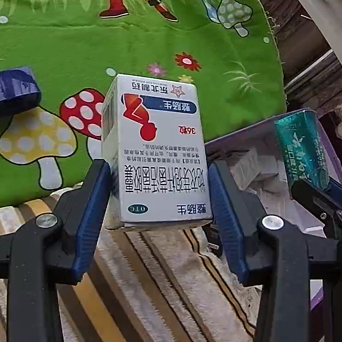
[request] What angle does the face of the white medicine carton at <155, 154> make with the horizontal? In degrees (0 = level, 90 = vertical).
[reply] 10 degrees
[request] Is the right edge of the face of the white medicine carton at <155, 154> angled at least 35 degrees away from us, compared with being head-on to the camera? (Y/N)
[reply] N
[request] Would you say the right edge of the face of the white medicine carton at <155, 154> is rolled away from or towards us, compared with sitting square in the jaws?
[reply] away
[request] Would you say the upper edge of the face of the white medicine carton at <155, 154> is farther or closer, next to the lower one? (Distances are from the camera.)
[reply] farther
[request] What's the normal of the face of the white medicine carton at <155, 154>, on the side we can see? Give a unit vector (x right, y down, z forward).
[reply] [0.37, -0.22, -0.90]
